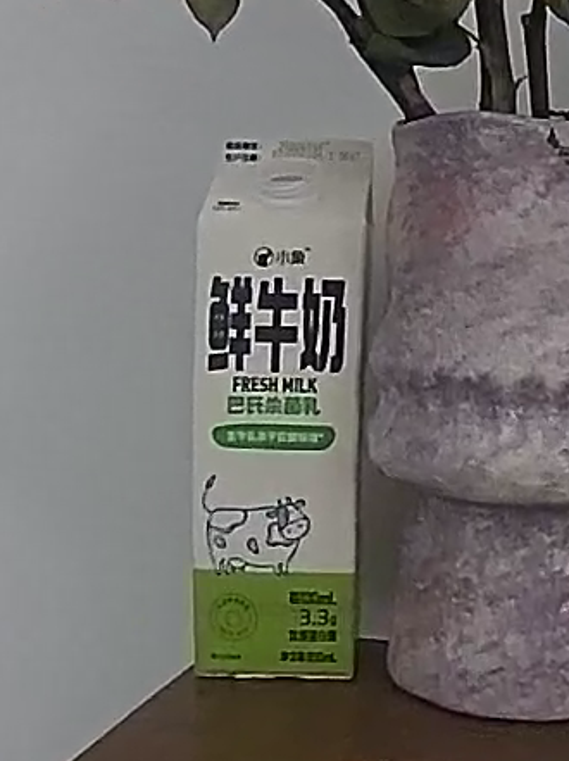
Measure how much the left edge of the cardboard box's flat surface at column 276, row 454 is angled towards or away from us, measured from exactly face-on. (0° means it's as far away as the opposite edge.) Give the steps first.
Normal (right, down, forward): (-0.12, 0.09, -0.99)
Result: Away by 7 degrees.
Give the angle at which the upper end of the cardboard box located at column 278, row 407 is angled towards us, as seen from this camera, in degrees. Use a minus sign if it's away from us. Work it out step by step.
Ends: upper column 282, row 139; lower column 286, row 676
Axis, lower to upper (right, down, forward): (-0.01, -1.00, -0.09)
Result: 6
